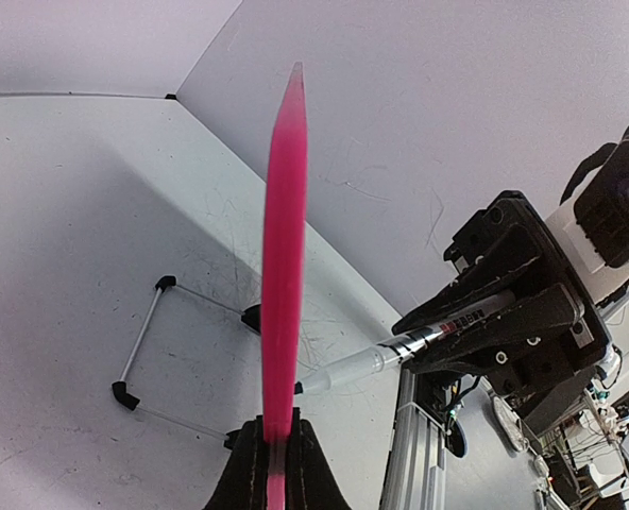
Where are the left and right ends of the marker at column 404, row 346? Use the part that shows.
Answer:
column 293, row 390 and column 512, row 292
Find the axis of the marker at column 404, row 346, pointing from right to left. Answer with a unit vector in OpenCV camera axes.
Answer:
[-0.86, 0.18, -0.47]
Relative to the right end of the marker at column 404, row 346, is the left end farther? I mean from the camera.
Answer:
No
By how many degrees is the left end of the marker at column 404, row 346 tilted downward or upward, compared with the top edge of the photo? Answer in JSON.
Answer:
{"direction": "down", "degrees": 24}
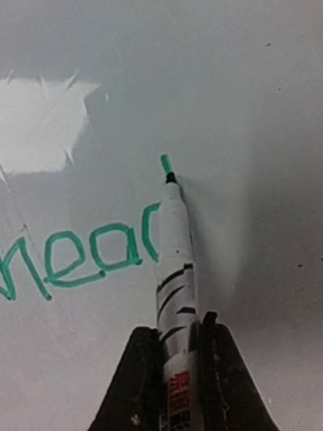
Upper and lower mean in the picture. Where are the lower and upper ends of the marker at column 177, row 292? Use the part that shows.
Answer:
column 183, row 430 and column 172, row 154
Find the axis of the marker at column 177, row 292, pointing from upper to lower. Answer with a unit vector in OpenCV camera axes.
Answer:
[0.00, 0.56, -0.83]
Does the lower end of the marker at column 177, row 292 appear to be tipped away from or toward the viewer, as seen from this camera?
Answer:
Toward
